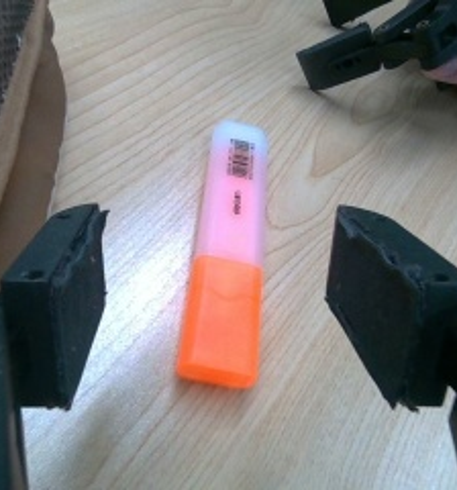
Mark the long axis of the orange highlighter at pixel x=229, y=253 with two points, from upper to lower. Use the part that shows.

x=241, y=122 and x=217, y=385

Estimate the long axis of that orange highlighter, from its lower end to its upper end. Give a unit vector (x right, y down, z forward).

(0.07, -0.78, 0.63)

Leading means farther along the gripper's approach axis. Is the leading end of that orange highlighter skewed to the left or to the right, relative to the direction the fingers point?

Right

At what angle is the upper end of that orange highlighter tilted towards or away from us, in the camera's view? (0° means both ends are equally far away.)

42 degrees away

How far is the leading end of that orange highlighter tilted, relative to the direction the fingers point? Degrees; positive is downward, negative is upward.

-34

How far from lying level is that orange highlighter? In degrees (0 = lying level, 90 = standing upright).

1 degree

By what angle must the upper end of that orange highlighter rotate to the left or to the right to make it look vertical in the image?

Turn it 5 degrees left

